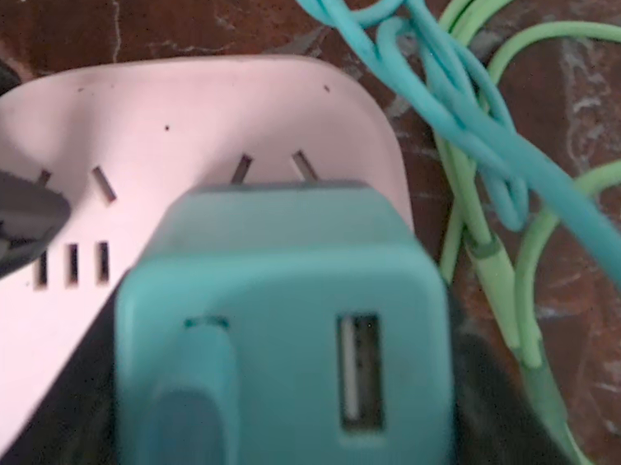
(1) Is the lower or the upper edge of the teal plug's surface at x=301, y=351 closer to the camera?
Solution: the upper edge
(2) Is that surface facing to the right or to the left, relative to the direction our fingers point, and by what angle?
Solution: 0°
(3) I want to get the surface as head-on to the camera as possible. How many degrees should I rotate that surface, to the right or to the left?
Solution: turn it to the left by 3°
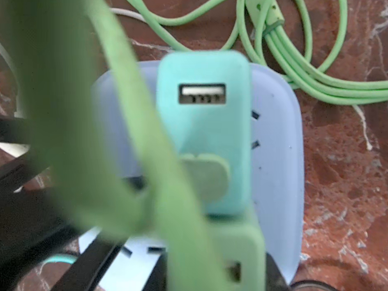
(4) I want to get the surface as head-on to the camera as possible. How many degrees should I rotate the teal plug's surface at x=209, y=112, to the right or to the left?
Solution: turn it to the right by 4°
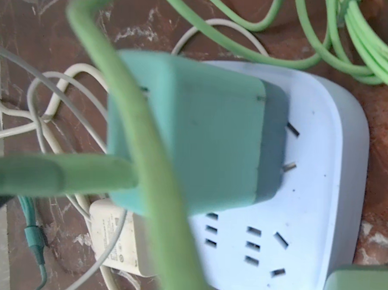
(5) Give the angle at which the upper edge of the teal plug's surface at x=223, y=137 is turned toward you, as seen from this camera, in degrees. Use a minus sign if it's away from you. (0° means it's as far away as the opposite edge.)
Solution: 10
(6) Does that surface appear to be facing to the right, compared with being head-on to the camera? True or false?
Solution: true
